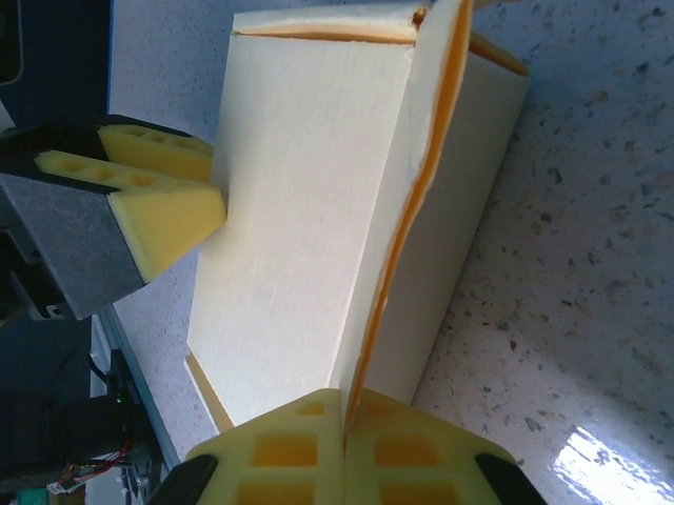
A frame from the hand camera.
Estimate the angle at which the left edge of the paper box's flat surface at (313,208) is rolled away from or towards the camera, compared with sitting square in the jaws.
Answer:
away by 51 deg
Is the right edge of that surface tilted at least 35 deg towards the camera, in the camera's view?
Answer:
yep
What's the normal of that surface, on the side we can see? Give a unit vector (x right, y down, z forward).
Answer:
(-0.78, 0.03, -0.62)
